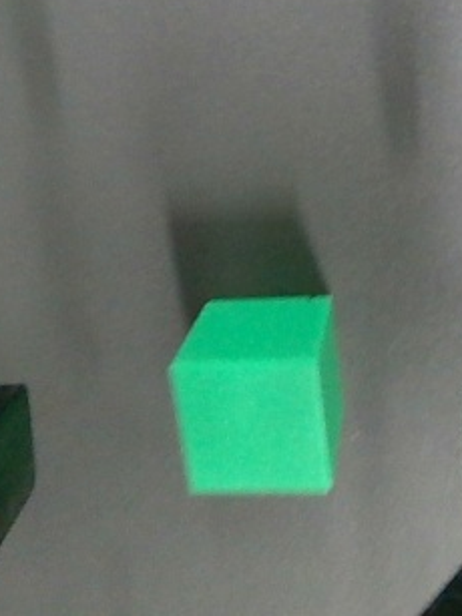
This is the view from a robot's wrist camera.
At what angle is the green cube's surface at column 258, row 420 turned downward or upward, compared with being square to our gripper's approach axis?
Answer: down by 4°
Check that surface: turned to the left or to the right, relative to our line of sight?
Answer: left
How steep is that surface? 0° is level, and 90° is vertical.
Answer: 4°
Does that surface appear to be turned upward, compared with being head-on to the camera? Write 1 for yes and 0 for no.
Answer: 0
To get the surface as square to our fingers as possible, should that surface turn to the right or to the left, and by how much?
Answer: turn it right by 7°
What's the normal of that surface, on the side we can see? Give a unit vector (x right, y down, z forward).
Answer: x=-0.21, y=0.36, z=-0.91
